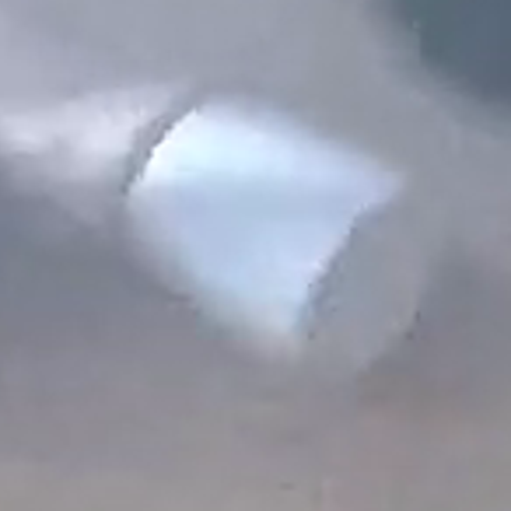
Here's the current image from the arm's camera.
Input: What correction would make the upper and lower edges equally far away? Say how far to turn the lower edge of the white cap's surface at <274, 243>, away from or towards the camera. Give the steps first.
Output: Normal (right, down, forward): (-0.15, 0.63, -0.76)
Result: Turn it 40 degrees towards the camera.
